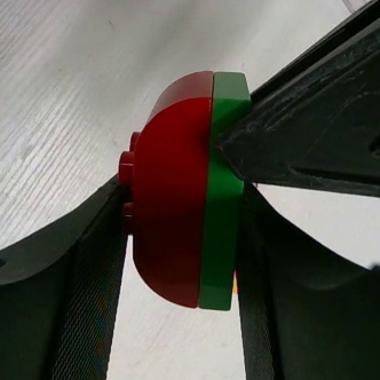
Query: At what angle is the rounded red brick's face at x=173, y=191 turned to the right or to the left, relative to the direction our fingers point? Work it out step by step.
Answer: Normal (right, down, forward): x=-0.10, y=0.42, z=-0.90
Fingers: x=0.02, y=-0.85, z=0.53
Result: 5° left.
